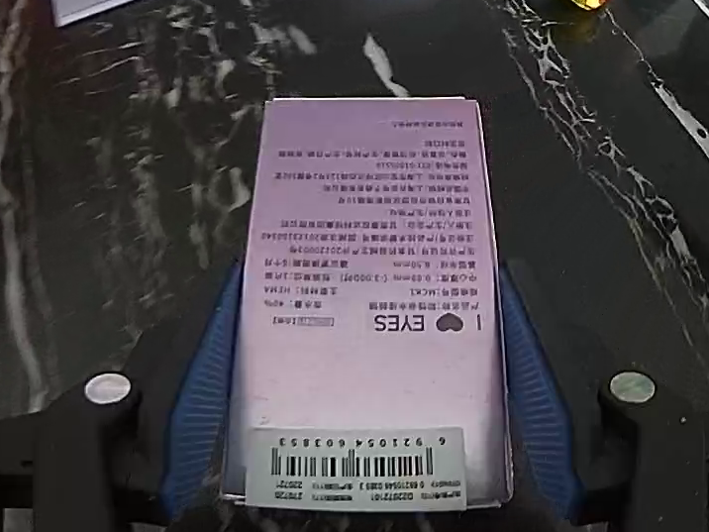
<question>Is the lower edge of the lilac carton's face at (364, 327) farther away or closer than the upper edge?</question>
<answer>closer</answer>
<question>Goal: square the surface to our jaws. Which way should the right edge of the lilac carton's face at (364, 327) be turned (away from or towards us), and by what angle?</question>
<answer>turn it away from us by 1 degree</answer>
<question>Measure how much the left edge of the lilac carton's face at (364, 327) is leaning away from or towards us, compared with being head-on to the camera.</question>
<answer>0 degrees</answer>
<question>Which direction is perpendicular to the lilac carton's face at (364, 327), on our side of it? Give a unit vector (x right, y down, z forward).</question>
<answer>(-0.01, -0.40, -0.91)</answer>
